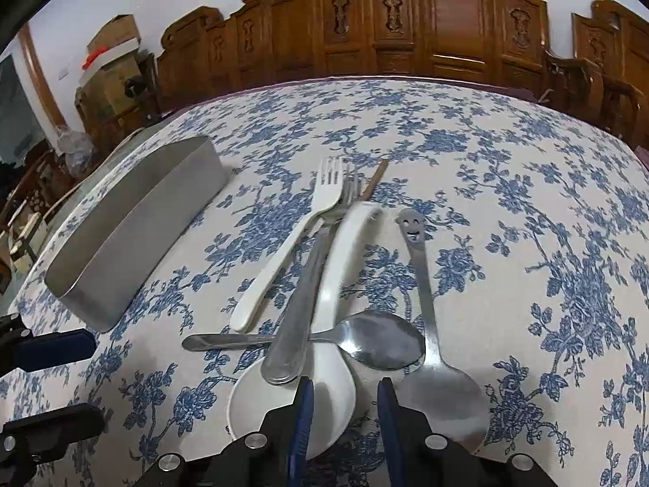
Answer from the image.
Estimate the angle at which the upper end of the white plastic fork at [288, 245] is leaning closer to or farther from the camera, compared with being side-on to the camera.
farther from the camera by 41 degrees
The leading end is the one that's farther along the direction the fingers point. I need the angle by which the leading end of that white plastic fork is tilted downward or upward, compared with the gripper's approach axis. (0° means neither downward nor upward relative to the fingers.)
upward by 44 degrees
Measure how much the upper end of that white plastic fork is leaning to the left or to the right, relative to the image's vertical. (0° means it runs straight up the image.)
to the right by 35 degrees
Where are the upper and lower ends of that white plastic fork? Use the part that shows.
[350, 164] and [232, 330]
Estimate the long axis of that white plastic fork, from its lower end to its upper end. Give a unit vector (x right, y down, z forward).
x=0.40, y=-0.66, z=0.63
